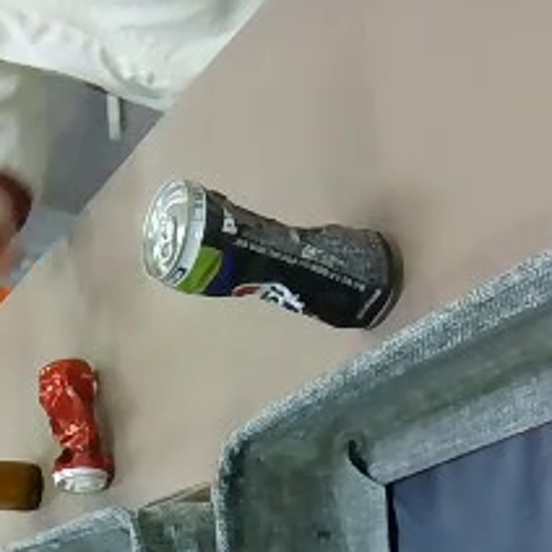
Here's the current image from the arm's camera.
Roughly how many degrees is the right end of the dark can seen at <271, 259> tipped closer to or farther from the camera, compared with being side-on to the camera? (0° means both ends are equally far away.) farther by 27°
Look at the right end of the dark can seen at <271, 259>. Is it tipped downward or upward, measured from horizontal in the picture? down
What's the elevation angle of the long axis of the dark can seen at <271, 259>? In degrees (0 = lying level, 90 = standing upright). 85°
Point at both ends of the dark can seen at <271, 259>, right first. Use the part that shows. <398, 293> and <143, 228>
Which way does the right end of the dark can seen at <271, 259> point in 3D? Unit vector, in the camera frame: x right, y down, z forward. [0.87, 0.21, 0.45]
